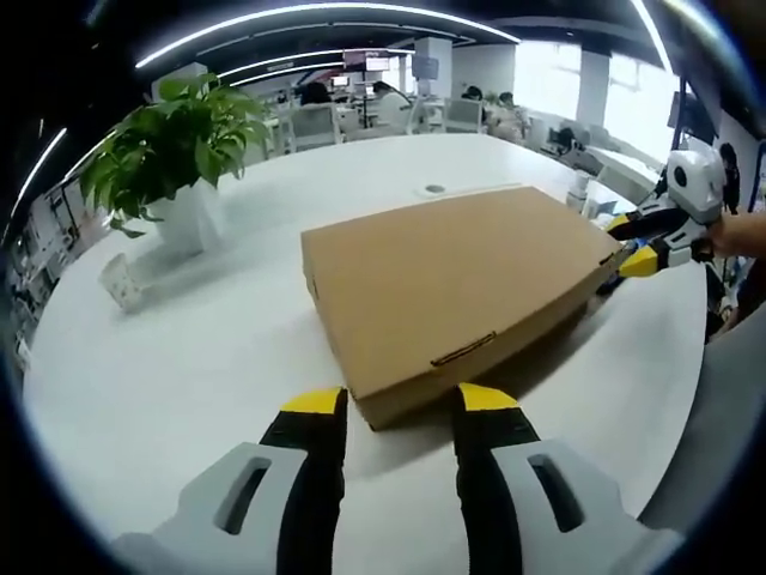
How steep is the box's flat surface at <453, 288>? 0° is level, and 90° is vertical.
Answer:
1°
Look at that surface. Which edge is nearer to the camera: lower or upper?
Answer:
lower
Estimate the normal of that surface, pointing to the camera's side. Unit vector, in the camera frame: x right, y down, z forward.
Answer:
(-0.03, -0.71, -0.70)
